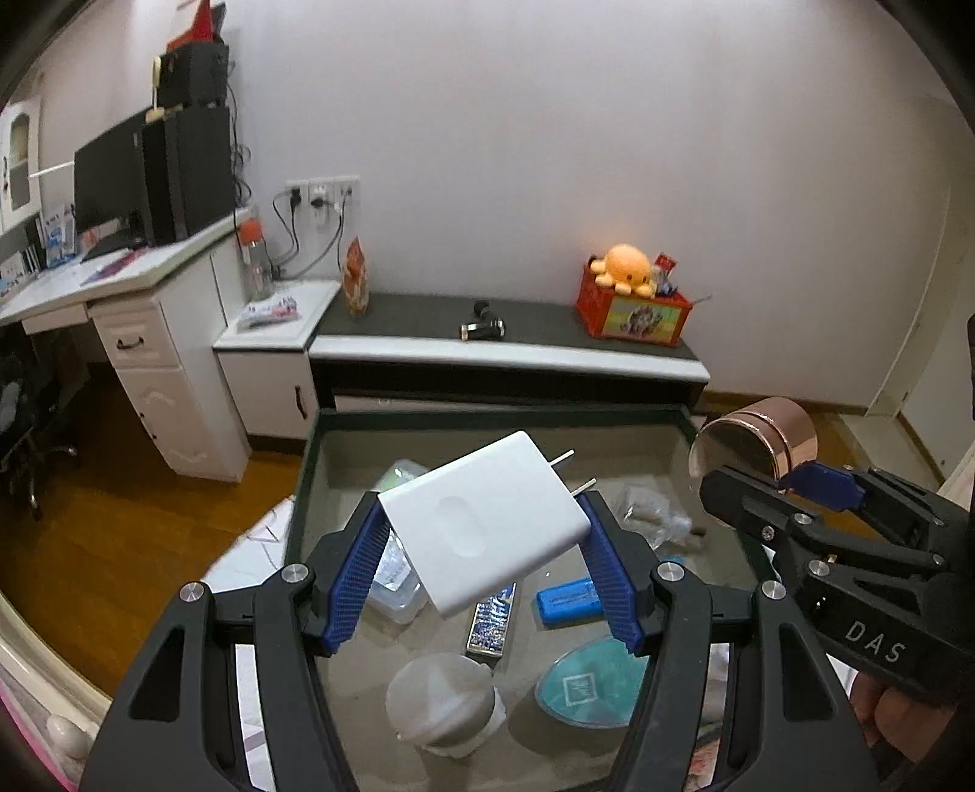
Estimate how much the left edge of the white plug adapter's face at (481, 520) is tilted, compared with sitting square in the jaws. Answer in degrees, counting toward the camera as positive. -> 4
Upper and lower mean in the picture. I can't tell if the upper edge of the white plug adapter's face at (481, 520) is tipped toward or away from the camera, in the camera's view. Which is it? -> away
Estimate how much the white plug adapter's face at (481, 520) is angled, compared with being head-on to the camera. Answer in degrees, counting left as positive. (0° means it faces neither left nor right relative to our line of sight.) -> -5
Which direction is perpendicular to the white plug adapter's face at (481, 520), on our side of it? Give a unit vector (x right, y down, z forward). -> [0.10, -0.64, -0.77]
